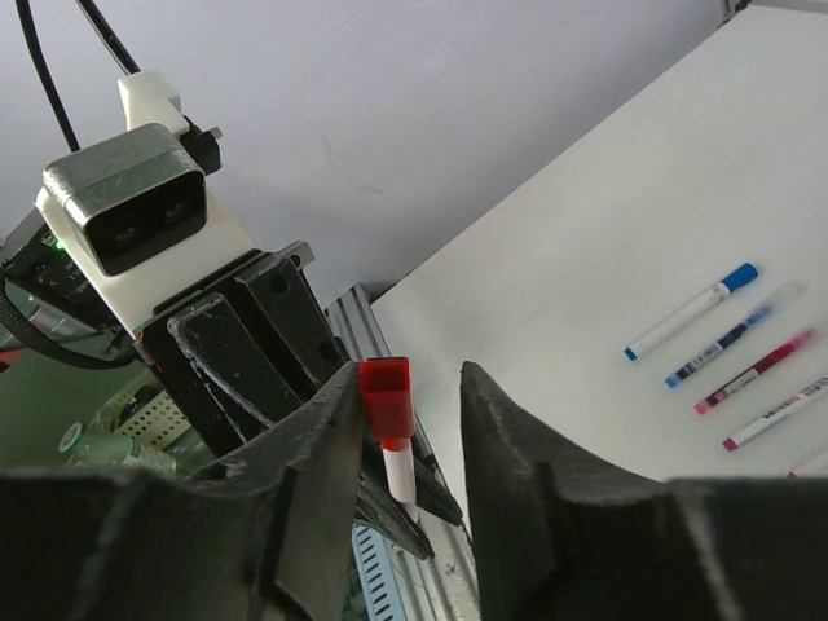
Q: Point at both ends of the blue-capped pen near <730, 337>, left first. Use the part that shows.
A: <668, 385> and <799, 283>
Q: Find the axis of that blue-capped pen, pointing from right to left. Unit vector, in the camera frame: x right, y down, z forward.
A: (-0.78, 0.62, 0.05)
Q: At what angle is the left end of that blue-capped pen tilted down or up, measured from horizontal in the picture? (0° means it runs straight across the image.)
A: down by 38 degrees
